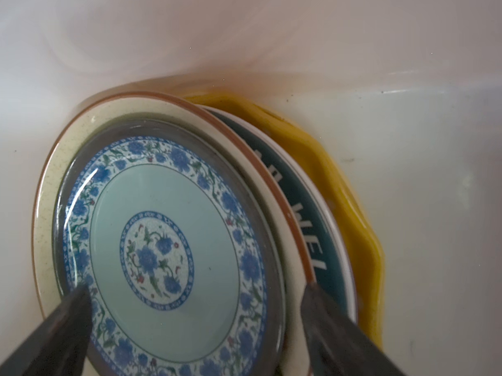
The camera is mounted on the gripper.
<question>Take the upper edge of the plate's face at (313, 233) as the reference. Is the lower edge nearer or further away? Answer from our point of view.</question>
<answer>Further away.</answer>
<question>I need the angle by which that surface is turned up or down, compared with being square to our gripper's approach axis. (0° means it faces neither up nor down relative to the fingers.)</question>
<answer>29° up.</answer>
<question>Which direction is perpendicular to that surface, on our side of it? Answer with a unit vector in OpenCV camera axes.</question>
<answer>x=-0.14, y=0.10, z=-0.99</answer>
